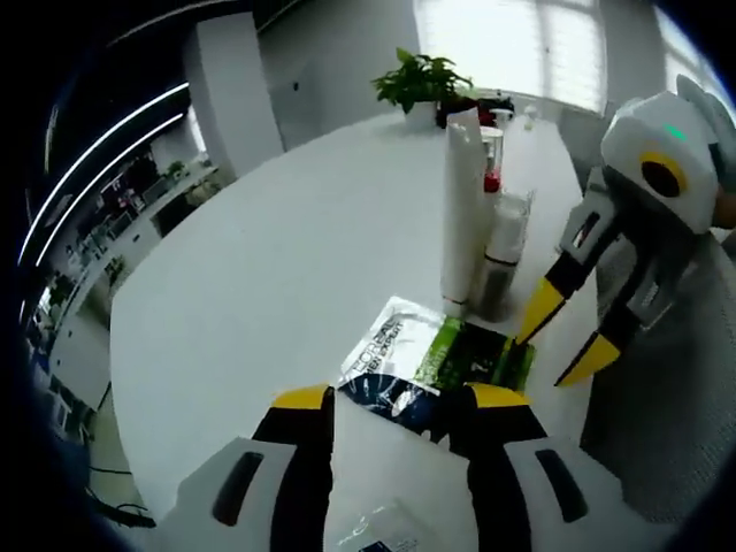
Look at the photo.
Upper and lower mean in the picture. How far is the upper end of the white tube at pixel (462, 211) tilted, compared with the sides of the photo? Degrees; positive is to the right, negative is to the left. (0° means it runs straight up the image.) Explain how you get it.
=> Ends: upper (465, 108); lower (450, 315)
Result: 4
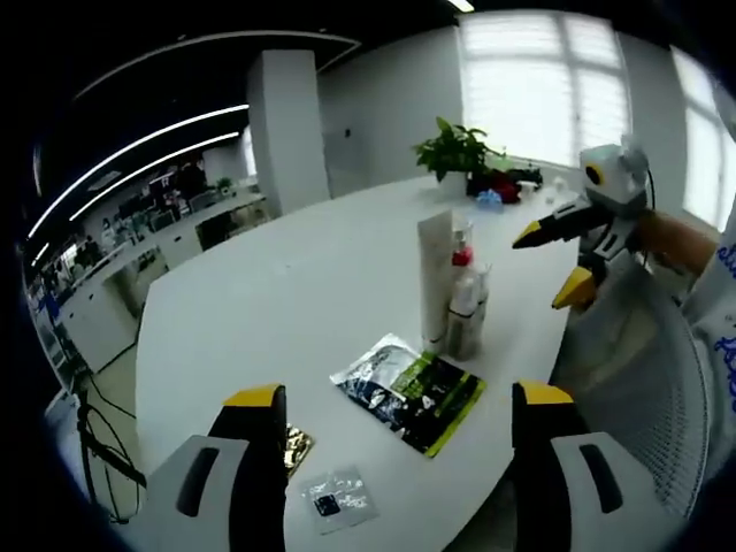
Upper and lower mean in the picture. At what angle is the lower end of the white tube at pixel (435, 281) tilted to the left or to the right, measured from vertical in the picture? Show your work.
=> Ends: lower (433, 352); upper (434, 210)
Result: to the left by 1°
